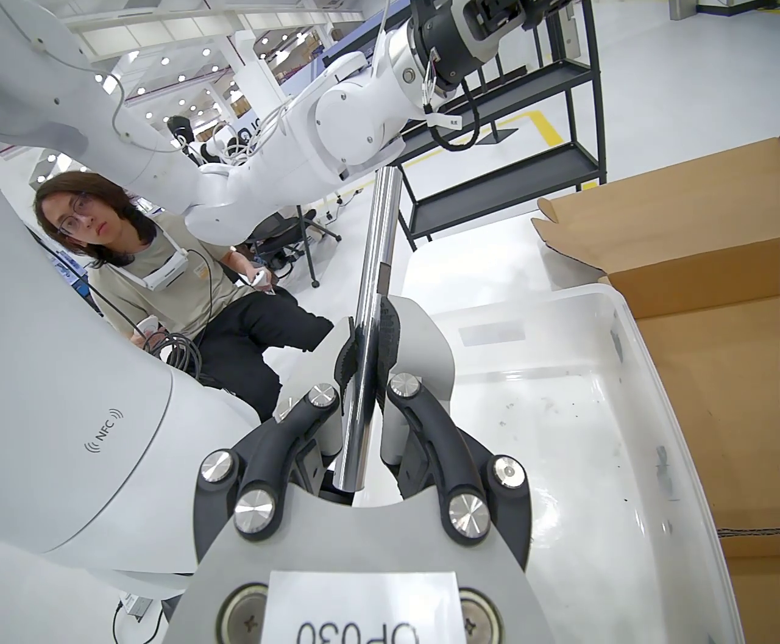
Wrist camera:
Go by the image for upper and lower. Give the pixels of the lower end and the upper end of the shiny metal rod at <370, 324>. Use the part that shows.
<349, 491> and <389, 166>

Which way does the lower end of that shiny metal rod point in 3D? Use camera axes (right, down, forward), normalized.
[-0.12, 0.99, -0.06]

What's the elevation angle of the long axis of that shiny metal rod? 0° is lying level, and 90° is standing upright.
32°

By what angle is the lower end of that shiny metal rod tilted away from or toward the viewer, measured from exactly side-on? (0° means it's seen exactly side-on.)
3° toward

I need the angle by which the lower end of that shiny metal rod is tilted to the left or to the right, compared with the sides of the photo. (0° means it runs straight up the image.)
7° left

